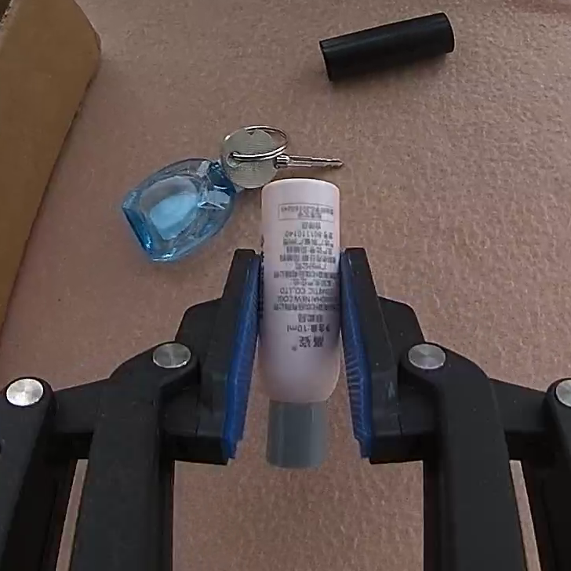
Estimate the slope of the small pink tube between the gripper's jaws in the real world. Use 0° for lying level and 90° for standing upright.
14°
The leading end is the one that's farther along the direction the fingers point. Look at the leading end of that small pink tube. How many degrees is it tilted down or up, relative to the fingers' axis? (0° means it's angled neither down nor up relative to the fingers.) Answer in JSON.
{"direction": "up", "degrees": 63}
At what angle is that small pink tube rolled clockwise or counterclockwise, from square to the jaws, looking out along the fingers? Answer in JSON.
{"direction": "counterclockwise", "degrees": 1}
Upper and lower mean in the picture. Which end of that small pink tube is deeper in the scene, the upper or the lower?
lower
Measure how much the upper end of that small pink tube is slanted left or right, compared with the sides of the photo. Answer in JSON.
{"direction": "left", "degrees": 1}
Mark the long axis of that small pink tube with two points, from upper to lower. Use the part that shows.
298,178 and 301,468
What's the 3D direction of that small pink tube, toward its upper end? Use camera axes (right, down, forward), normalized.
(-0.01, -1.00, -0.08)
